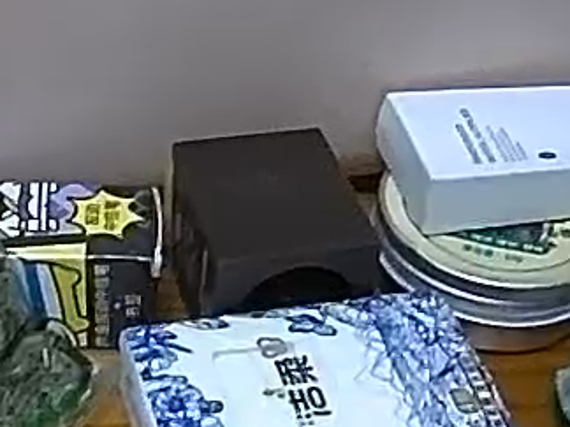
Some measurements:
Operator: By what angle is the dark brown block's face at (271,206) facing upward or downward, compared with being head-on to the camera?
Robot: Up by 51 deg.
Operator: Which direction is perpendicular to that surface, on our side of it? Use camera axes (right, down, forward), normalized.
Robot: x=0.08, y=-0.77, z=-0.63
